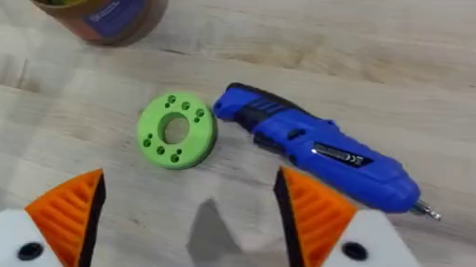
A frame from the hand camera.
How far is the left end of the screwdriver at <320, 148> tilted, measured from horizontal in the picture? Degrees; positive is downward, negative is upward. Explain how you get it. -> Ends: left <224, 88>; right <439, 221>
Result: -32
